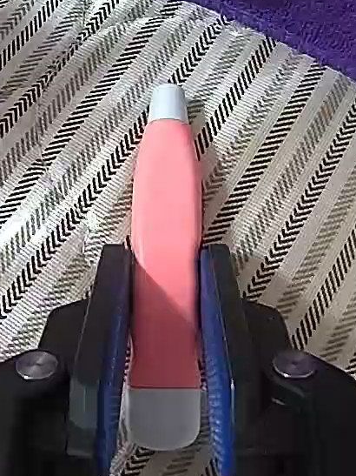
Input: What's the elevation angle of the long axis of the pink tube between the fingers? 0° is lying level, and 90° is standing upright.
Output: 2°
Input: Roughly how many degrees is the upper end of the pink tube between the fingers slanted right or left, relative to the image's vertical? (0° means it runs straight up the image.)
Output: 1° right
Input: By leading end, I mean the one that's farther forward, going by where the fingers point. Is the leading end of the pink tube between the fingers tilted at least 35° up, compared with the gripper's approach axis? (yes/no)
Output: Yes
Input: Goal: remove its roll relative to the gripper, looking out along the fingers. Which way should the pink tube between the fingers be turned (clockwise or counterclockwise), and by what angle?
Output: Turn it 1° counterclockwise
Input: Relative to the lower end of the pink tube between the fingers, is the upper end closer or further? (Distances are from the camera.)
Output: Further
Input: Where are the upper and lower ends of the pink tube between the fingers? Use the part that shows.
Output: (167, 83) and (163, 451)
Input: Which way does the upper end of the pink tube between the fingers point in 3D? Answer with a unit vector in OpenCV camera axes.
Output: [0.00, -0.96, 0.27]
